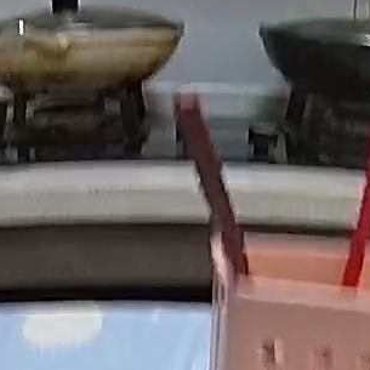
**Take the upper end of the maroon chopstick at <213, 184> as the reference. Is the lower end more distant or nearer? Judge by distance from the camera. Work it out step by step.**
Ends: lower <244, 275>; upper <181, 93>
Axis, upper to lower (right, down, forward): (0.30, 0.83, 0.48)
Result: More distant.

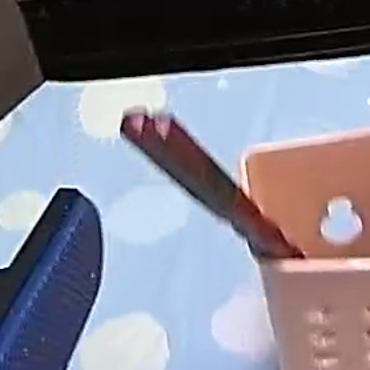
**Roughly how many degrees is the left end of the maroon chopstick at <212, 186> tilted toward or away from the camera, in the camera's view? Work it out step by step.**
Ends: left <131, 107>; right <294, 263>
Axis, right to left (right, down, forward): (-0.48, -0.44, -0.76)
Result: Toward the camera by 52°.

